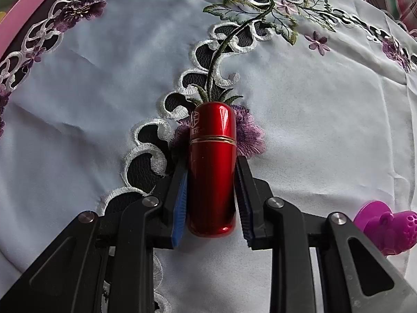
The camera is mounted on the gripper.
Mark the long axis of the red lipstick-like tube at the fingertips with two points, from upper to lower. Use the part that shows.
x=213, y=102 and x=211, y=237
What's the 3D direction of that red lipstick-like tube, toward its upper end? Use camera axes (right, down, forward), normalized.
x=0.02, y=-1.00, z=0.05
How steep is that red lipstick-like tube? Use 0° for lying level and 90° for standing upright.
12°
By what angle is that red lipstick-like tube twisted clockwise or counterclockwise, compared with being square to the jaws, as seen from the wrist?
1° clockwise
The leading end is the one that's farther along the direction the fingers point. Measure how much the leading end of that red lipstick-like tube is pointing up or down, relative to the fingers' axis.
58° up
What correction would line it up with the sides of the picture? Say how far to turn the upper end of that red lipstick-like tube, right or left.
Turn it 1° left
